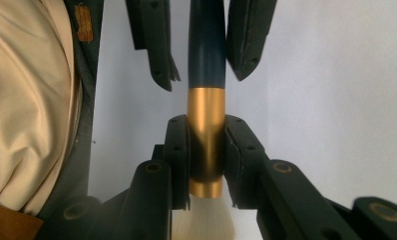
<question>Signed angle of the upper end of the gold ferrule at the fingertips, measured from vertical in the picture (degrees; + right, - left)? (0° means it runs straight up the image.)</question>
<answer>0</answer>
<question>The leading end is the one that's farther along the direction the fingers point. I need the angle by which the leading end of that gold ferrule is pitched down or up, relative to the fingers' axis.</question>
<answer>up by 69 degrees</answer>
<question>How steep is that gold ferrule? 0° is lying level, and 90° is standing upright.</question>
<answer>1 degree</answer>
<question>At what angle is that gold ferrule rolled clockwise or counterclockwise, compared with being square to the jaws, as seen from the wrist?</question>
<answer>0 degrees</answer>
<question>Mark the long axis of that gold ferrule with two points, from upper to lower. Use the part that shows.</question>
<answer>(206,88) and (206,197)</answer>
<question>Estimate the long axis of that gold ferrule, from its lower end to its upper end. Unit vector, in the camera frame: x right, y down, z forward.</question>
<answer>[-0.01, -1.00, 0.05]</answer>
